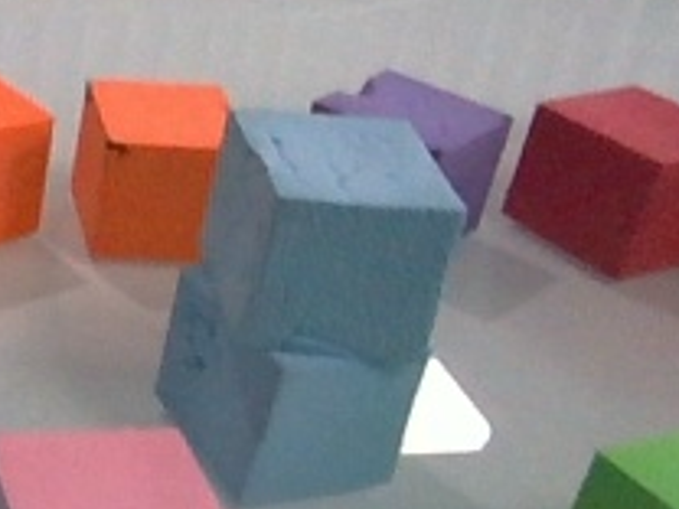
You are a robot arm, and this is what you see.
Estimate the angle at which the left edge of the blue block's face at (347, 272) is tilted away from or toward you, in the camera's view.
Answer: toward me by 17°
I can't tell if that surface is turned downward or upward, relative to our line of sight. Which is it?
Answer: downward
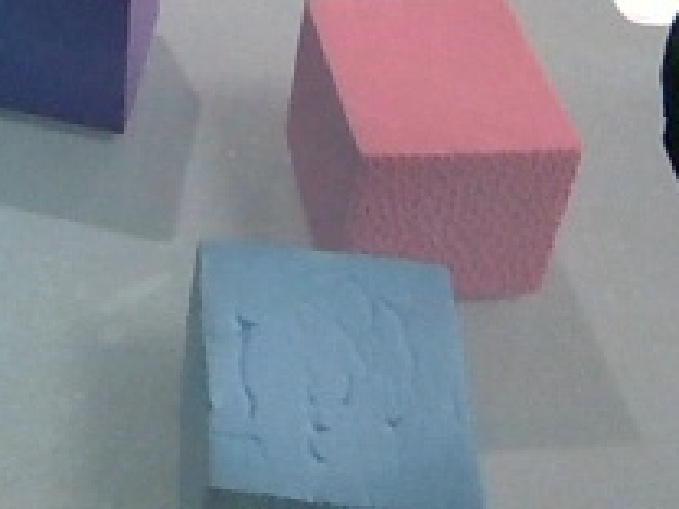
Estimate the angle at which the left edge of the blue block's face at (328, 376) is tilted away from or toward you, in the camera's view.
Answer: toward me by 11°
